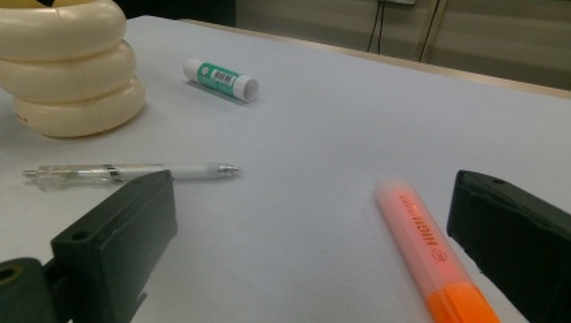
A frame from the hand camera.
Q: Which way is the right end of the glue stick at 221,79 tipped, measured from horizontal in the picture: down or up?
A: Down
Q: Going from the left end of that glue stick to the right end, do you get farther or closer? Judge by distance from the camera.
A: Closer
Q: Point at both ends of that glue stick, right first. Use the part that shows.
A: 257,92 and 183,66
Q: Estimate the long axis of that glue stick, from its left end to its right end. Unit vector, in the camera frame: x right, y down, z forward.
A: x=0.81, y=0.38, z=-0.44
